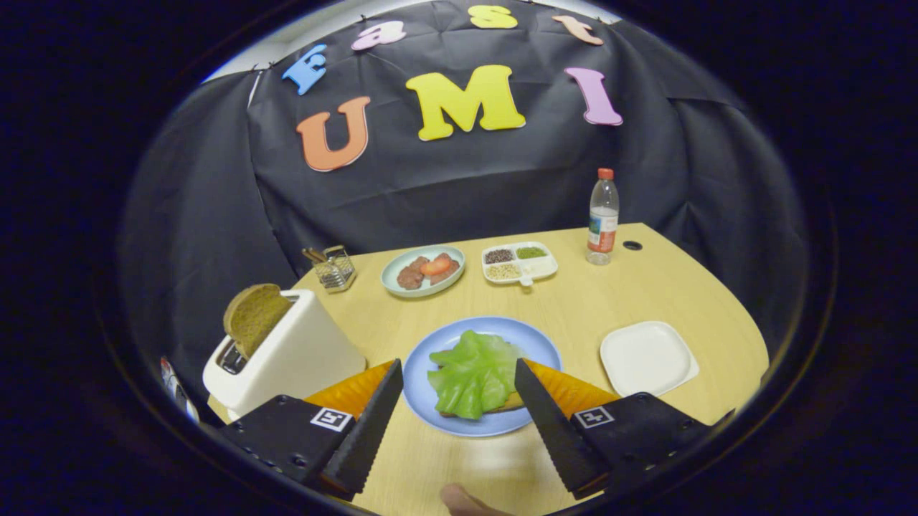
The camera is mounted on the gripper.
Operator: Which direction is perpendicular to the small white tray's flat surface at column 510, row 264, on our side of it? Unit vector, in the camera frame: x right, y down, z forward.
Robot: (-0.19, -0.85, -0.49)
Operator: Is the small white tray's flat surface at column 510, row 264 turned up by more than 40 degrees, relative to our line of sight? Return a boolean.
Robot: true
